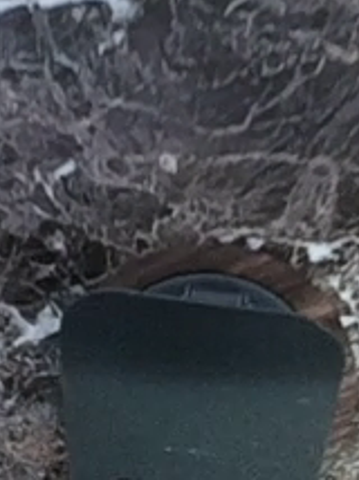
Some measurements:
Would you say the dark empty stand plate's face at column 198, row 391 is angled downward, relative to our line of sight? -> Yep.
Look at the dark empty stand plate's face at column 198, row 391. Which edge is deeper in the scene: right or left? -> Left.
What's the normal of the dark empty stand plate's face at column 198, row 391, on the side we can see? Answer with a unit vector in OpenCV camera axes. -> x=-0.20, y=0.54, z=-0.81
